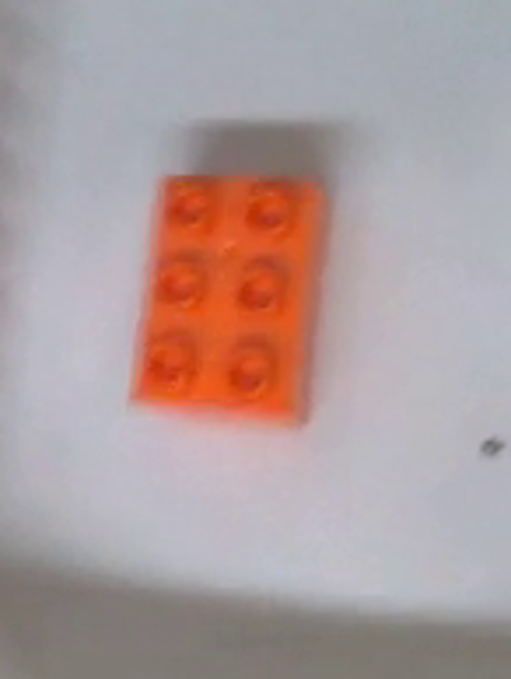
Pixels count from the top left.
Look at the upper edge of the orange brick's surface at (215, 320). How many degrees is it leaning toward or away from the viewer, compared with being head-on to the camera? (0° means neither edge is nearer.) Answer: 8° away from the viewer.
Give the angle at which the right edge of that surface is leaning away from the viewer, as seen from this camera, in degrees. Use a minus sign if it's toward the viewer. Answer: -7
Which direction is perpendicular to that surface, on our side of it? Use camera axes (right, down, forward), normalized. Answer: x=-0.10, y=-0.12, z=-0.99
